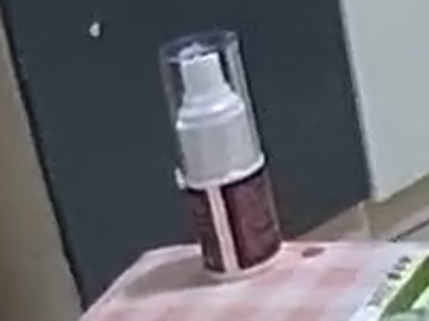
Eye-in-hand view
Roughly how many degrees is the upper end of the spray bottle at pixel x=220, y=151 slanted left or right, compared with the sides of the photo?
Left by 13 degrees
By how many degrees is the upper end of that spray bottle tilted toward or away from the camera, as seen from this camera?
Toward the camera by 8 degrees
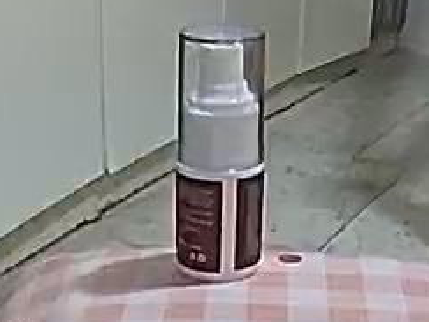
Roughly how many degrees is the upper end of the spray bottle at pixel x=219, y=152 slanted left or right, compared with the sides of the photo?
Right by 1 degree
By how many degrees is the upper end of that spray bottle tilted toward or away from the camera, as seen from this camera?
Toward the camera by 8 degrees
